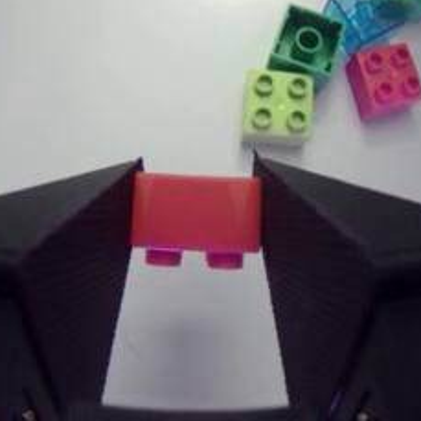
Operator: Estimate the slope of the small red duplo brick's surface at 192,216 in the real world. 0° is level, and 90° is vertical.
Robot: 7°
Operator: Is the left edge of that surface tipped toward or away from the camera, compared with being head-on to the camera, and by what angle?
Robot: 2° away
